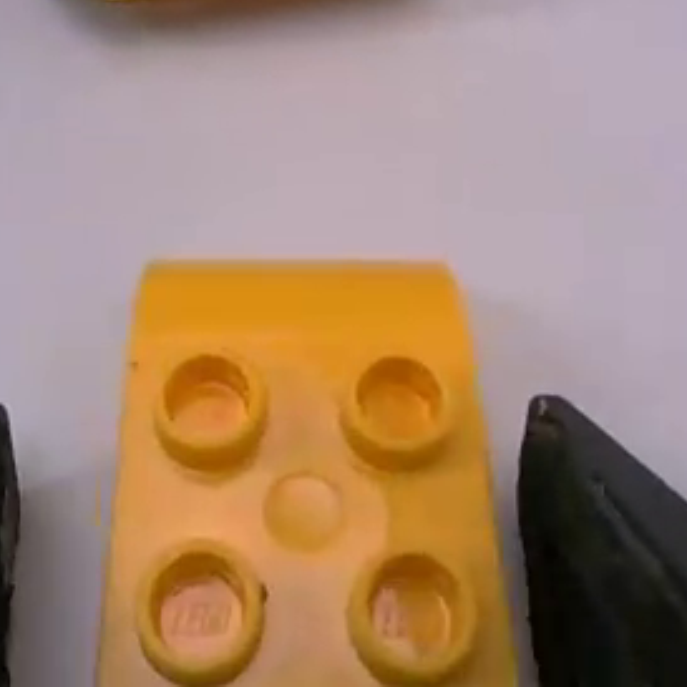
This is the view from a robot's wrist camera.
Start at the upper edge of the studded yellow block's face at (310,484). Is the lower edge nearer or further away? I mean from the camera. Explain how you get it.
Normal (right, down, forward): x=0.05, y=-0.40, z=-0.91
Result: nearer
